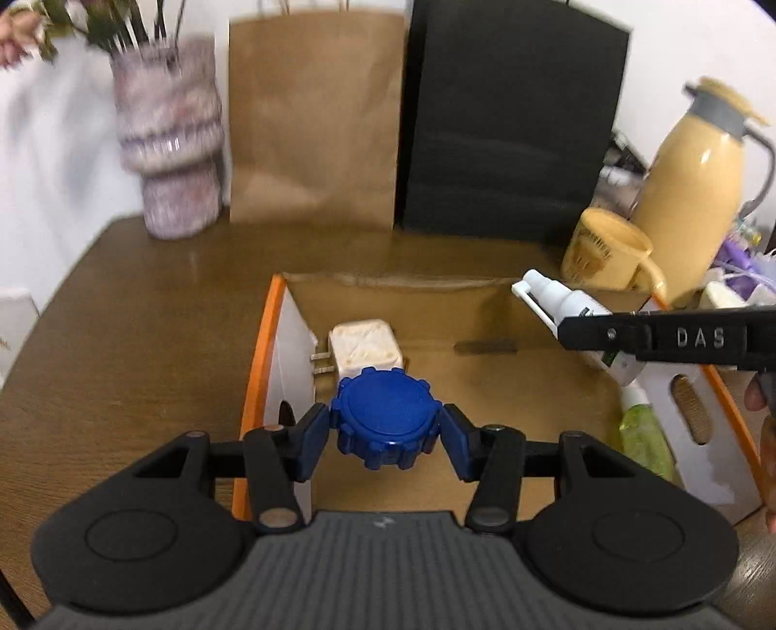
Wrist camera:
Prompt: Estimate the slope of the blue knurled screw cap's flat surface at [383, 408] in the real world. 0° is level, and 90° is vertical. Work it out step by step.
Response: Normal (right, down, forward): [0.03, -0.79, -0.61]
Up: [0.09, -0.74, -0.67]
Result: 6°

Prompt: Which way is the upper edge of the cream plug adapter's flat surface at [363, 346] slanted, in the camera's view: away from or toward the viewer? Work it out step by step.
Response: Normal (right, down, forward): [0.10, -0.68, -0.72]
Result: away

